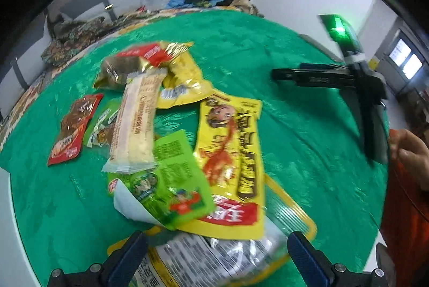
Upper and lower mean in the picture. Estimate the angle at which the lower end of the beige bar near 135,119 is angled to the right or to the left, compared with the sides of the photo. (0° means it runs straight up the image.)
to the left by 10 deg

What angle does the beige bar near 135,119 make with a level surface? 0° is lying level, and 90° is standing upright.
9 deg

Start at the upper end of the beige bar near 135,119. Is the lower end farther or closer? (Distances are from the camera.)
closer

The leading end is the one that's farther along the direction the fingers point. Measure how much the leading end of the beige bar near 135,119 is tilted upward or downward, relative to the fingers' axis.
upward by 66 deg

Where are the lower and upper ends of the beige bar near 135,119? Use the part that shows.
129,174 and 148,65

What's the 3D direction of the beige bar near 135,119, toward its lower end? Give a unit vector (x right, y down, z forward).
[0.05, 0.92, -0.38]

